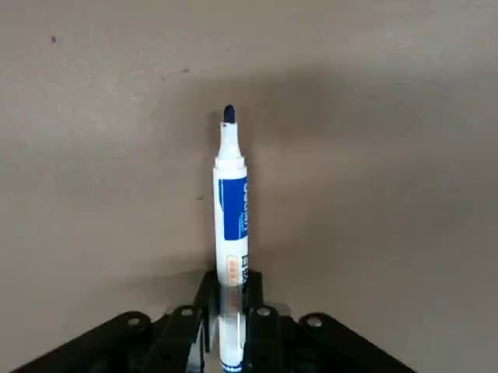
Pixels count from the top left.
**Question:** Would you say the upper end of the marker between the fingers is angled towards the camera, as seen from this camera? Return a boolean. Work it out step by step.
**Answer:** Ends: upper (228, 105); lower (232, 372)
Axis, lower to upper (right, down, forward): x=0.00, y=-0.97, z=-0.23
Result: True

